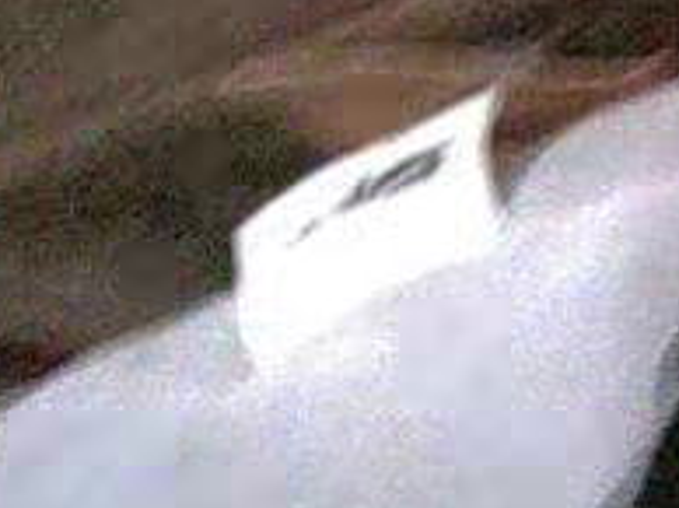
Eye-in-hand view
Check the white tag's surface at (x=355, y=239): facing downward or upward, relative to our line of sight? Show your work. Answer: Normal (right, down, forward): [-0.76, -0.36, -0.54]
Result: up
